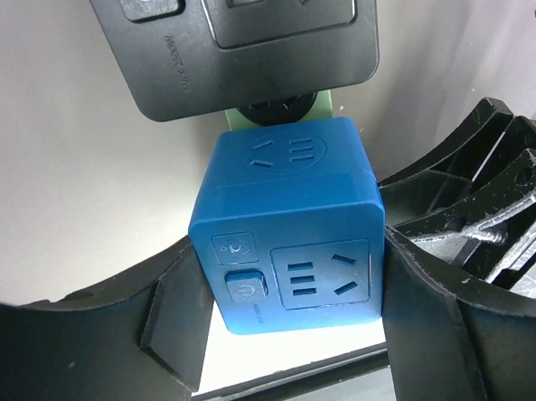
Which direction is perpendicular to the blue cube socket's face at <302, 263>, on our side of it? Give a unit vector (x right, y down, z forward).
(-0.03, 0.57, -0.82)
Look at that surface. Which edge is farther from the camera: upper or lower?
Lower.
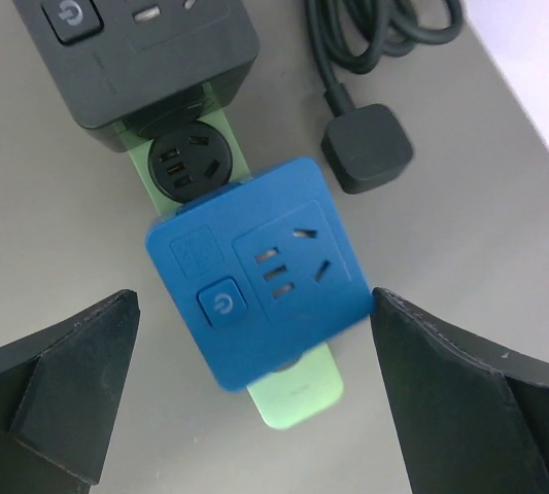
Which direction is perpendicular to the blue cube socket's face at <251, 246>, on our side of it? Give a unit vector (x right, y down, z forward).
(0.20, 0.11, -0.97)
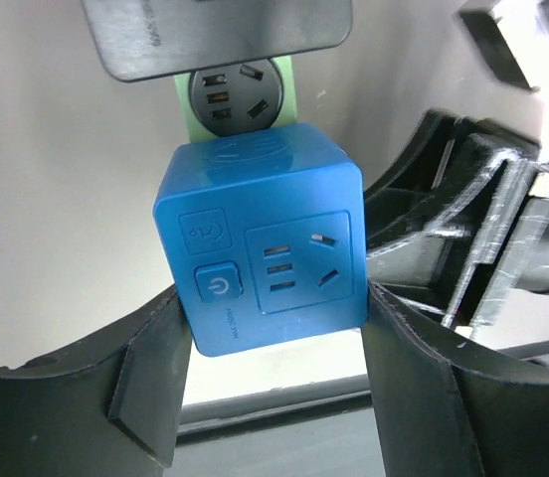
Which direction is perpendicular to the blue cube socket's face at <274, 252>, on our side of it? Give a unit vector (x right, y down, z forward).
(0.10, 0.37, -0.92)
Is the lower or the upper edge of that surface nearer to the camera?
Upper.
